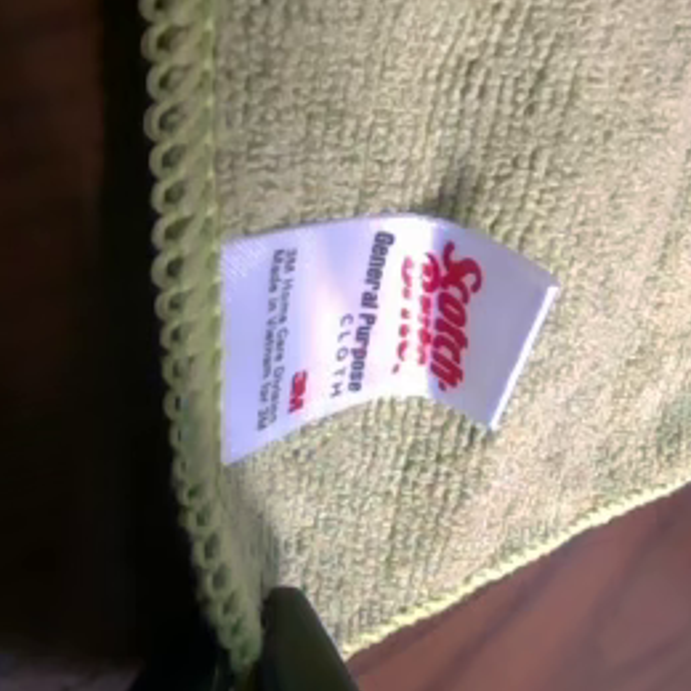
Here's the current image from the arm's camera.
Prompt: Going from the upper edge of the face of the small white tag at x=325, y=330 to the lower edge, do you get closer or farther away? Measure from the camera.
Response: farther away

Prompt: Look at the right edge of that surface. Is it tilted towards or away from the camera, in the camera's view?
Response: away

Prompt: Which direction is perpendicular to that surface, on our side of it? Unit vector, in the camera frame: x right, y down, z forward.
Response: x=0.63, y=0.41, z=-0.66

